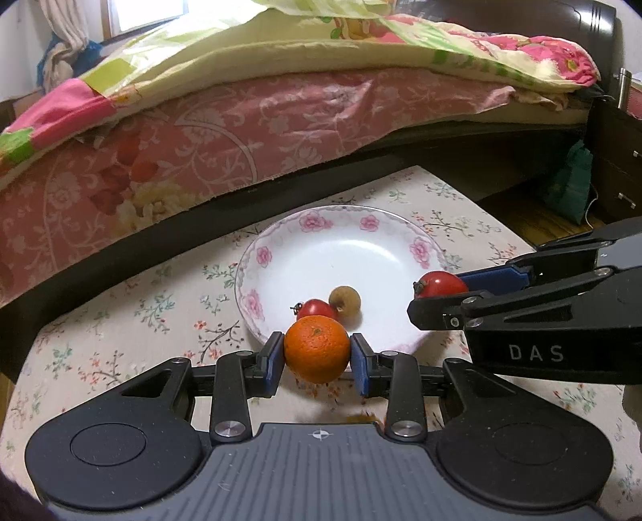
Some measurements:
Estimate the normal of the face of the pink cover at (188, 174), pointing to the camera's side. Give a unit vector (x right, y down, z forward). [0.44, 0.31, -0.84]
